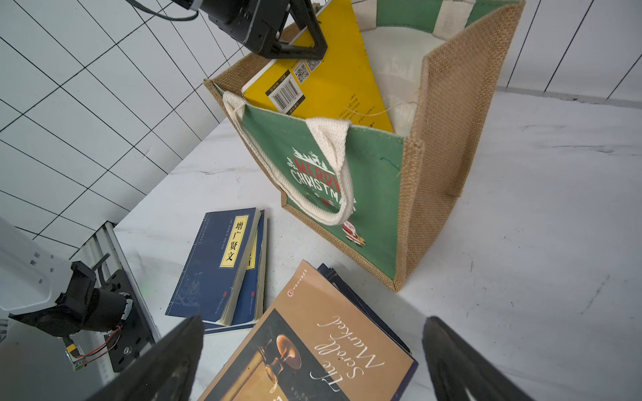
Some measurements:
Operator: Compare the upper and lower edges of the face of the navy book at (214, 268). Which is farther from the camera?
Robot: Upper.
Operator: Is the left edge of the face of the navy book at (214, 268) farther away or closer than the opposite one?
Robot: Farther away.
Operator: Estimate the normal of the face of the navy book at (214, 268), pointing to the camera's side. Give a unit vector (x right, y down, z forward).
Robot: [-0.35, -0.54, -0.77]
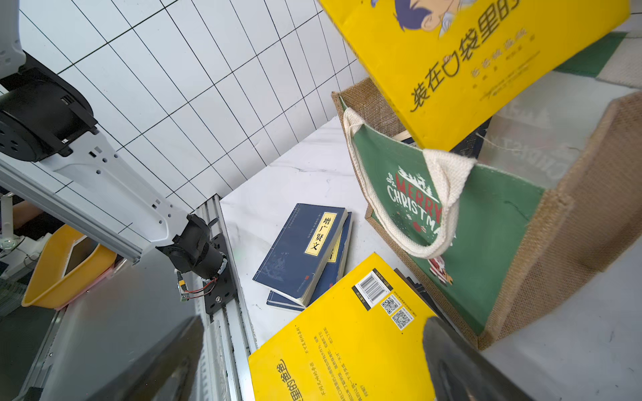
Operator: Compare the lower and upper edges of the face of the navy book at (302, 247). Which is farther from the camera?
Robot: Upper.
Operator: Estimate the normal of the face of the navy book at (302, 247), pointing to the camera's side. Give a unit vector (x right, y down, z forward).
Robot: [-0.41, -0.67, -0.63]
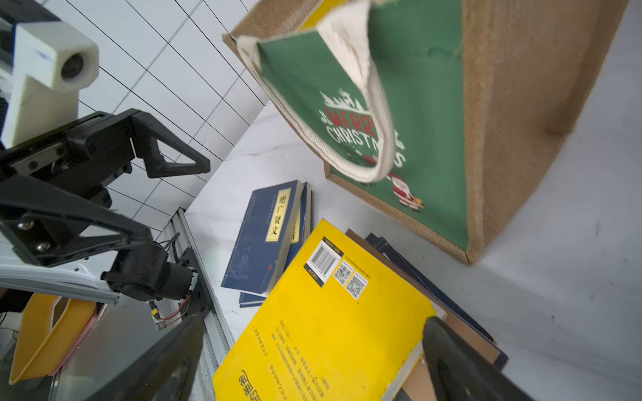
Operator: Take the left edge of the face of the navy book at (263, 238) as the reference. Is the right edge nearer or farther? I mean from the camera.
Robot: Nearer.
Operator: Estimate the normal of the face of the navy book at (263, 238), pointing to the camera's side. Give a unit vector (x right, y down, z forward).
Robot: [-0.55, -0.47, -0.69]
